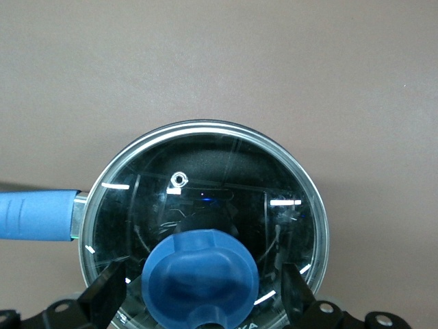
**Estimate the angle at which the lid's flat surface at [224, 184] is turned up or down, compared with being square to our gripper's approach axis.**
3 degrees down

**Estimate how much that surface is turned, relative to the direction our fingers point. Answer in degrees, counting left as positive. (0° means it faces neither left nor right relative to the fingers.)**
0

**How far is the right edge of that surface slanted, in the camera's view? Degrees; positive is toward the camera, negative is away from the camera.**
0

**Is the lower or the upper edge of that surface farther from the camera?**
lower

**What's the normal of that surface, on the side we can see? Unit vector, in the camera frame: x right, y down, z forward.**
x=-0.02, y=0.13, z=-0.99

